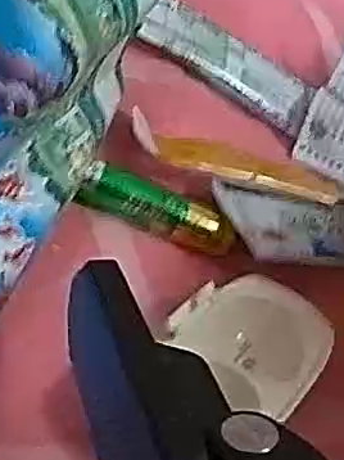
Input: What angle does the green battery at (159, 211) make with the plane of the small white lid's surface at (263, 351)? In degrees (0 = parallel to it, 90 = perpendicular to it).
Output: 1 degree
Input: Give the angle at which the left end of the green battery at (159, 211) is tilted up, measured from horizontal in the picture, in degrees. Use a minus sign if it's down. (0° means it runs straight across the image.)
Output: 24
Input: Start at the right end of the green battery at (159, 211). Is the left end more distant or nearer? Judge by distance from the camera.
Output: Nearer
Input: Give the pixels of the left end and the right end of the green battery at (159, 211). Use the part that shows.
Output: (82, 177) and (237, 245)
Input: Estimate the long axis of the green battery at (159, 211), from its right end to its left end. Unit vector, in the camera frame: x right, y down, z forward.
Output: [-0.88, -0.39, -0.26]
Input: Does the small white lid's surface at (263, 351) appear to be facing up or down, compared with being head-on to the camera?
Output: Up
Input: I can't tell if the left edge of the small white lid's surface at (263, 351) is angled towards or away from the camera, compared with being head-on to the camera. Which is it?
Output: Towards
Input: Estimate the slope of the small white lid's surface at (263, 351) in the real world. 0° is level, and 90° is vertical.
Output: 6 degrees
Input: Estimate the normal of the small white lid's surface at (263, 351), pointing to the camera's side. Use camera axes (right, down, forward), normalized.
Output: [0.45, -0.61, -0.65]
